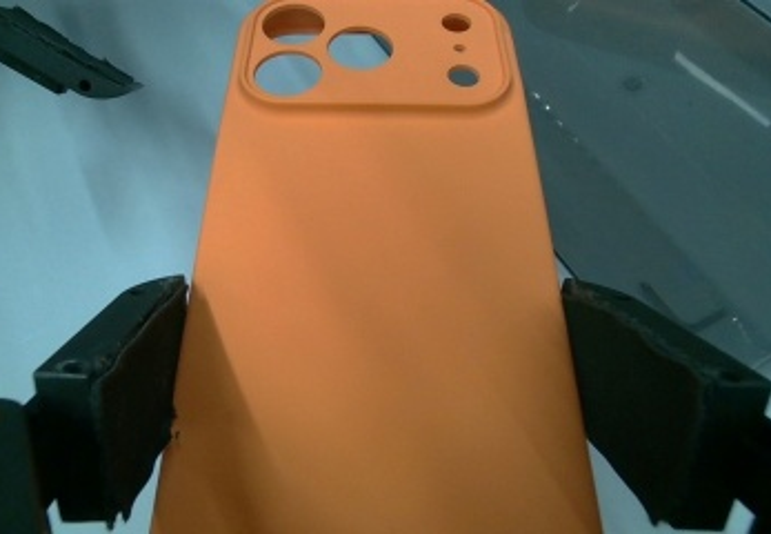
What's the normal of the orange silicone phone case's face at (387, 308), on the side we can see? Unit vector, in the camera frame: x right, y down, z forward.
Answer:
[0.07, -0.42, -0.91]
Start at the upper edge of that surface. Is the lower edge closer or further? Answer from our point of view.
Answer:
Closer.
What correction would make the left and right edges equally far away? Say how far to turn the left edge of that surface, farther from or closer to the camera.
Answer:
Turn it 4° farther from the camera.
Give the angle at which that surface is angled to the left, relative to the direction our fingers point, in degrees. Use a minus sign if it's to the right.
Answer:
5
